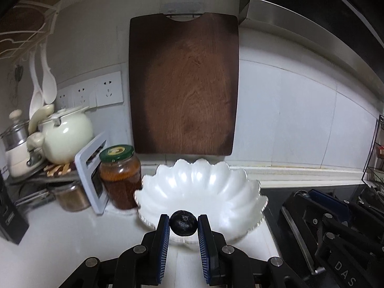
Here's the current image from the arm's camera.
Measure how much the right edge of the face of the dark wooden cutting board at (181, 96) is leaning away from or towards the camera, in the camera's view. 3° towards
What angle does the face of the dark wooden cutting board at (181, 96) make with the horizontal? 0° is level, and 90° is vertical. 88°
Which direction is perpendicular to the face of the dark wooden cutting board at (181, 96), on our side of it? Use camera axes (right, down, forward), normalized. (0.00, 0.33, -0.94)
